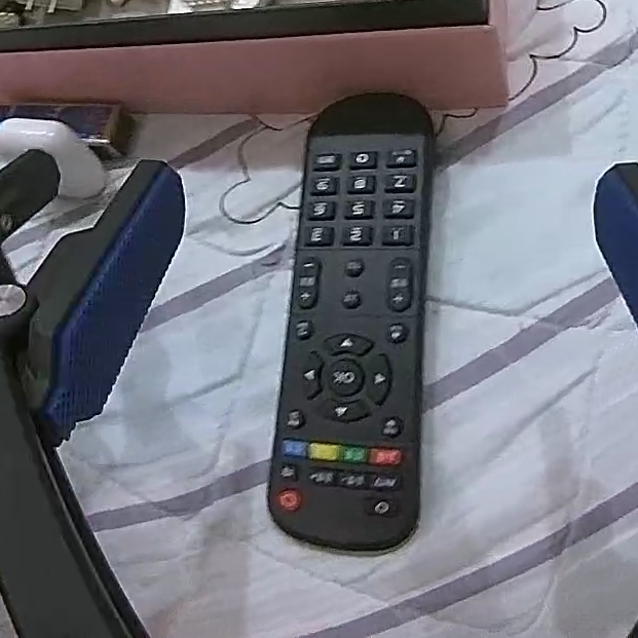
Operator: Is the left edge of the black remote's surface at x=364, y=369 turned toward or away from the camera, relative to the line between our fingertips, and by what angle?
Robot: Away by 16°
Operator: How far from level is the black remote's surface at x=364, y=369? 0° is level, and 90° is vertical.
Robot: 2°
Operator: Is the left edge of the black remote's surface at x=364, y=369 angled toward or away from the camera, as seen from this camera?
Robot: Away
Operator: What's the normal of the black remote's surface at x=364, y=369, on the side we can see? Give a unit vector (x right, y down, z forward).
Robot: (-0.36, -0.20, -0.91)
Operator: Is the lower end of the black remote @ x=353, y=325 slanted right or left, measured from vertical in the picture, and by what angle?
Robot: Left by 5°
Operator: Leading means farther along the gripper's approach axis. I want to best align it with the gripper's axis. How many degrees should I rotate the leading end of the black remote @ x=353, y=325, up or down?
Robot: Turn it down by 37°
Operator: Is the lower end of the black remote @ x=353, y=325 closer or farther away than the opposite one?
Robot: Closer
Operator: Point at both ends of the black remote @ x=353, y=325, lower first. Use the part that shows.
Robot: x=334, y=552 and x=374, y=93
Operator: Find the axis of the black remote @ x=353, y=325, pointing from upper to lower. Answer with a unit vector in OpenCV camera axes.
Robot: (-0.11, 0.98, -0.16)
